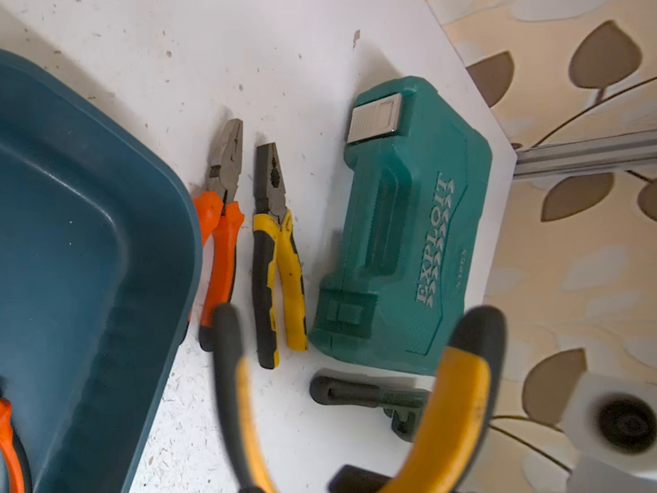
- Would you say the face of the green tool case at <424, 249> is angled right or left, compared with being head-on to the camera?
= right
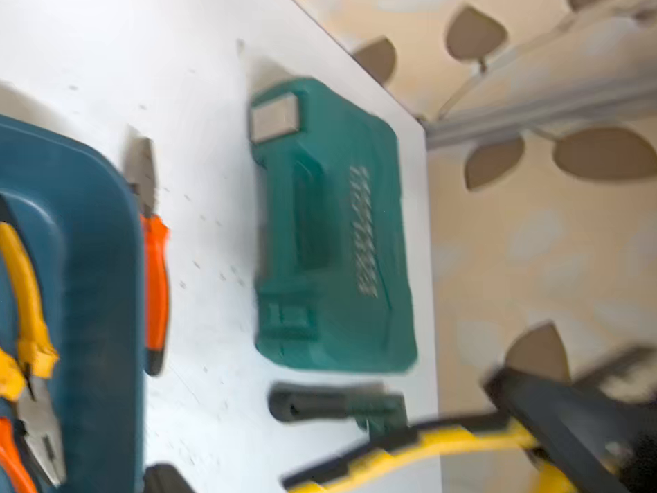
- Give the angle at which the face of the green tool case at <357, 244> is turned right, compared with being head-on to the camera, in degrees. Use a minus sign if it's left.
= 66
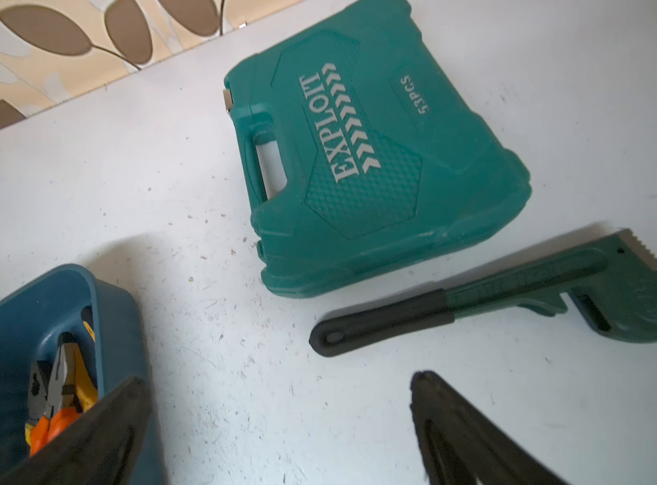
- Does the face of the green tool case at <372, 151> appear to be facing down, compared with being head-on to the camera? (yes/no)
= no
